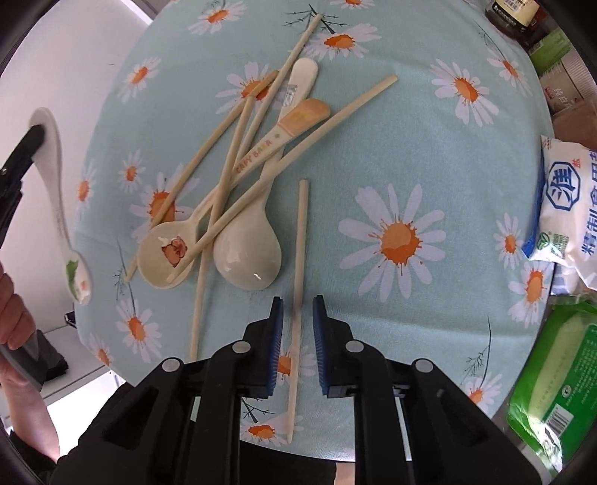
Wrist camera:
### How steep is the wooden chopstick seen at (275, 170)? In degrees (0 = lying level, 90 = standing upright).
7°.

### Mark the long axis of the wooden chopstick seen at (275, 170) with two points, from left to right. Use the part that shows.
(168, 282) and (397, 76)

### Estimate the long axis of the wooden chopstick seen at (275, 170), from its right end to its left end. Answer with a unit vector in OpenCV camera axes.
x=-0.72, y=0.69, z=0.00

